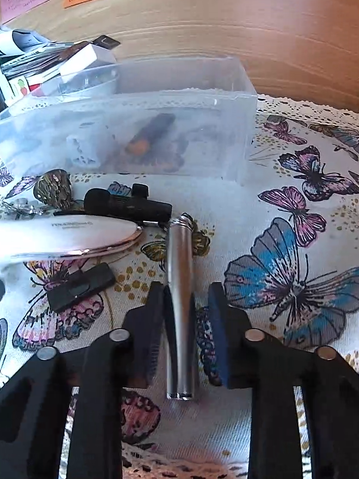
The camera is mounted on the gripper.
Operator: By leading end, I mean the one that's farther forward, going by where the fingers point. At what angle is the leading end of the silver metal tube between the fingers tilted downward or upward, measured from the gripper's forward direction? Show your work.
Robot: Ends: upper column 178, row 213; lower column 183, row 399
Axis, lower to upper (right, down, forward): (-0.02, -0.82, 0.57)
Fingers: (0.02, -0.29, 0.96)
Result: upward by 39 degrees
